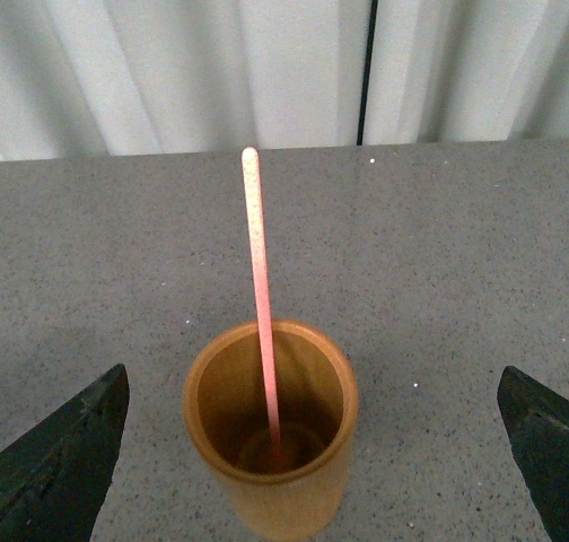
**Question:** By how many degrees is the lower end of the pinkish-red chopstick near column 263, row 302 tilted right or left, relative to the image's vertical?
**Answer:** 5° right

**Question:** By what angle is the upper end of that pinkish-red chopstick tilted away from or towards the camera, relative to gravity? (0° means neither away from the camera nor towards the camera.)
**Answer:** 27° away from the camera

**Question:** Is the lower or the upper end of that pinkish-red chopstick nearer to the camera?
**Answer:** the upper end

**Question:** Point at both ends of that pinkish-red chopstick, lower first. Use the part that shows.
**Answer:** column 277, row 463 and column 249, row 147

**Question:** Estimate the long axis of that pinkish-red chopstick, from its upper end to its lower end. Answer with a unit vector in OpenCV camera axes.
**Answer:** (0.06, 0.93, 0.37)

